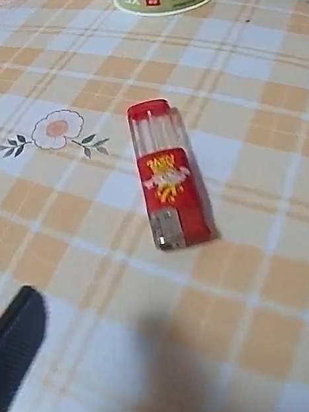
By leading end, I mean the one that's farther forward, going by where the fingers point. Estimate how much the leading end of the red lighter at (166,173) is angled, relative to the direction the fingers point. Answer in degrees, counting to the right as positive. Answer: -15
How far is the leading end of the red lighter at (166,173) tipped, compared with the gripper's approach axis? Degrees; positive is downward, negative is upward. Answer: -36
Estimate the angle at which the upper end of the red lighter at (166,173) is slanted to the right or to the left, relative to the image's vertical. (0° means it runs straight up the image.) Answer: 14 degrees to the left
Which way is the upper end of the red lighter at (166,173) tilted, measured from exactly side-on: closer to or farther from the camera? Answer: farther from the camera
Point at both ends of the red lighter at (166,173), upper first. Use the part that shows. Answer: (148,100) and (184,247)
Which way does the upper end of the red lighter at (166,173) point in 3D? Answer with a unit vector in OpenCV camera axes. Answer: [-0.16, -0.79, 0.59]
